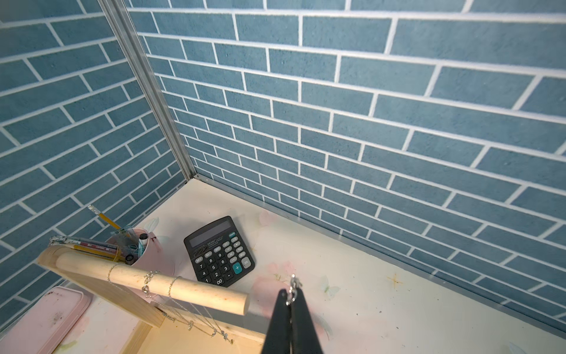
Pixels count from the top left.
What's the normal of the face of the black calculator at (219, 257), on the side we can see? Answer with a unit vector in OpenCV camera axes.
[0.04, -0.66, -0.75]
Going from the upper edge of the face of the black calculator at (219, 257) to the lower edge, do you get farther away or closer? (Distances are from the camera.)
closer
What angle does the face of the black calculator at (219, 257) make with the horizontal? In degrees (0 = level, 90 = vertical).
7°
